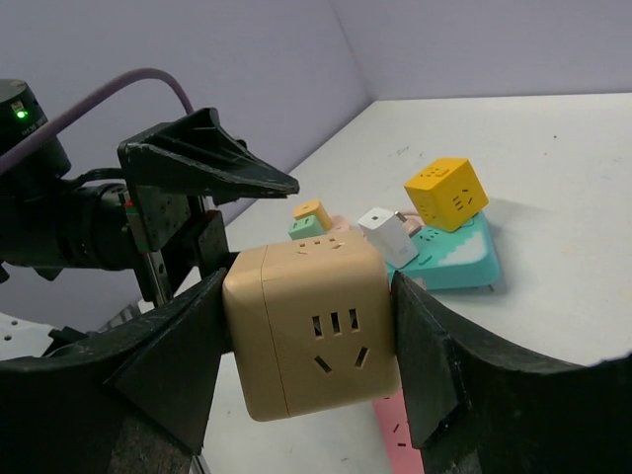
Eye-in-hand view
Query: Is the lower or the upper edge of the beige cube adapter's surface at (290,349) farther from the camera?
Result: Lower.
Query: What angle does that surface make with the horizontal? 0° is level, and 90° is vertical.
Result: 67 degrees.
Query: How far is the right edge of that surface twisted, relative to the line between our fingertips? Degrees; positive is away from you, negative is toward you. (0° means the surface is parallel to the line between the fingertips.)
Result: 4
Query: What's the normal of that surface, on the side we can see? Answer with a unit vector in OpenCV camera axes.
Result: [0.04, 0.15, -0.99]
